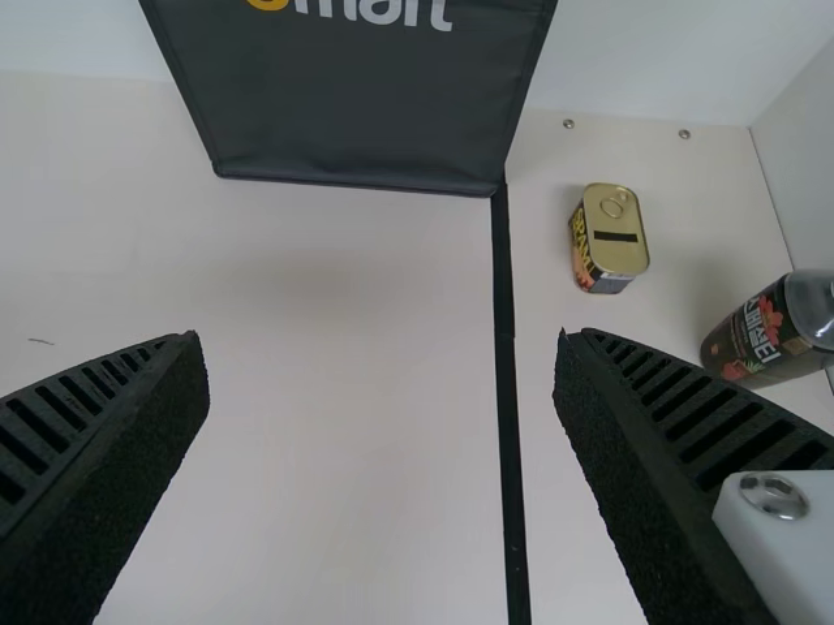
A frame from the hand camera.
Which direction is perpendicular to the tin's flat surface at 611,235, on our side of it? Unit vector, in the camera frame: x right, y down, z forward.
(0.06, -0.45, -0.89)
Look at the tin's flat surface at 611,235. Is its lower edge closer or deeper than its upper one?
Closer
